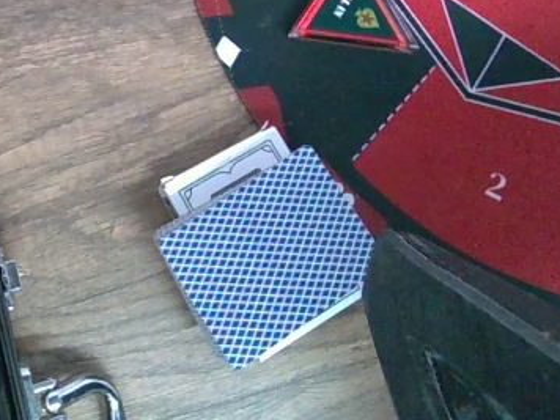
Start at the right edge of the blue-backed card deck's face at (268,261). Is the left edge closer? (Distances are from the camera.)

yes

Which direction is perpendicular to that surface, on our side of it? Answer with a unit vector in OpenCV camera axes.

(0.33, -0.03, -0.94)

